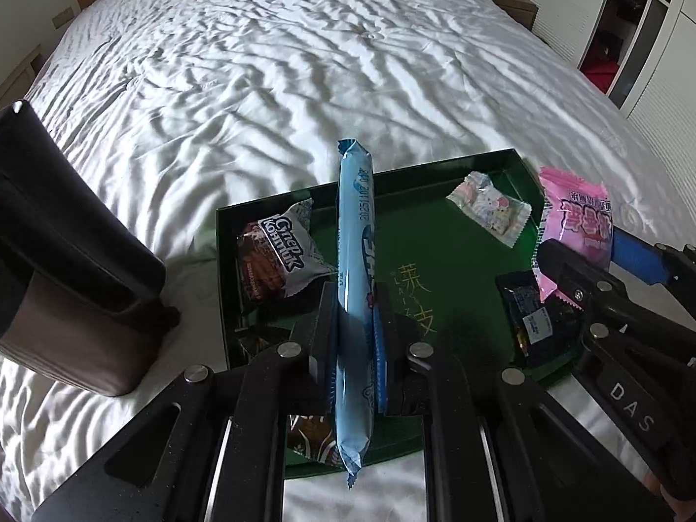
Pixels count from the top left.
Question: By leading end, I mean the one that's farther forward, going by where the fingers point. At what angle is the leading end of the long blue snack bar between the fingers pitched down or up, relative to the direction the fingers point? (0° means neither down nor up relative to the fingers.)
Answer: Up by 53°

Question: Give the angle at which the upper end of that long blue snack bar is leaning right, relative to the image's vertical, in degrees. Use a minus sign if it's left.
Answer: 1

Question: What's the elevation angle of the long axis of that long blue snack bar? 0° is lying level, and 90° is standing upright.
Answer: 11°

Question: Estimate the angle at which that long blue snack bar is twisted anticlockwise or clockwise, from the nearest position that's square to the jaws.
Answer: Clockwise by 1°

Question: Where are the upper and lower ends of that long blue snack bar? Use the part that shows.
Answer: column 358, row 138 and column 354, row 486

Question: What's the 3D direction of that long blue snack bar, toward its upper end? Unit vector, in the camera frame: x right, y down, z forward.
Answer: (0.02, -0.97, 0.22)

